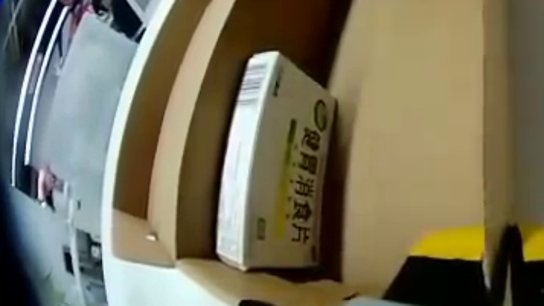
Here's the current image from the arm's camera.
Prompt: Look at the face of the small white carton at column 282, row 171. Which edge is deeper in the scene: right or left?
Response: Right.

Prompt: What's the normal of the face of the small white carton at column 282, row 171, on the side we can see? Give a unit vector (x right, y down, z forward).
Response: x=0.65, y=0.03, z=-0.76

